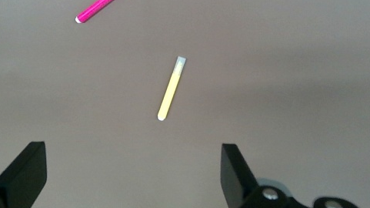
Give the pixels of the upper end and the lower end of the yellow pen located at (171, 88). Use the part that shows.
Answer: (182, 57) and (160, 120)
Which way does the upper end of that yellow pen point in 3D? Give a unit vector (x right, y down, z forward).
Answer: (0.33, -0.89, -0.32)
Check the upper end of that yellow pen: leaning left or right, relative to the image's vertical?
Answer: right
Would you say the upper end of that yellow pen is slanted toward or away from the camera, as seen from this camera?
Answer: toward
